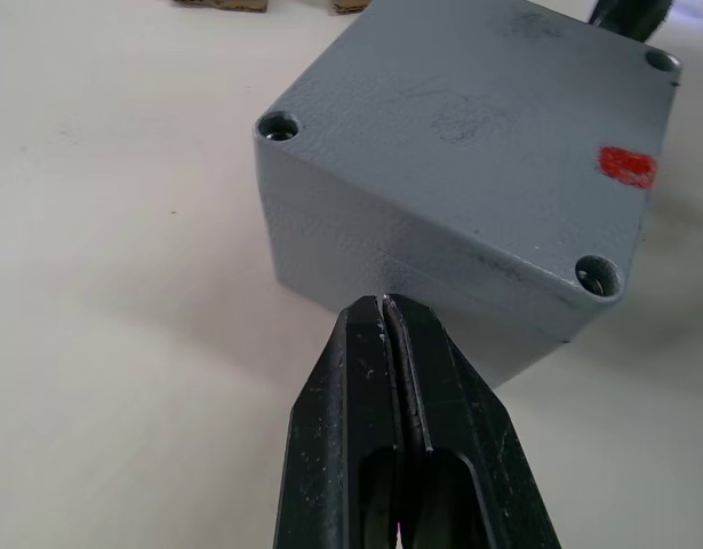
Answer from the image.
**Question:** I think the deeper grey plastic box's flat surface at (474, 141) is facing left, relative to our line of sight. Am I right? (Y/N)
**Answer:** N

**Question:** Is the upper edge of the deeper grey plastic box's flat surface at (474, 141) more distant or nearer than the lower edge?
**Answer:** more distant

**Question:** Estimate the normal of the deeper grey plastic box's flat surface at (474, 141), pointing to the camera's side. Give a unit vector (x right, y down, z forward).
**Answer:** [0.17, -0.49, -0.86]

